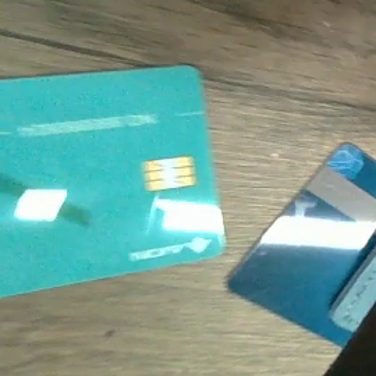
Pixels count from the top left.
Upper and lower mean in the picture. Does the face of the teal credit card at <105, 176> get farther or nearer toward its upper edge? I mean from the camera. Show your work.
Normal (right, down, forward): (-0.05, 0.42, -0.91)
Result: nearer
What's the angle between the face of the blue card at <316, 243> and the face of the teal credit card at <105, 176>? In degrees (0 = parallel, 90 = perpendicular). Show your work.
Normal (right, down, forward): (-0.04, 0.42, -0.91)
Other normal: (-0.05, 0.42, -0.91)
Result: 0°
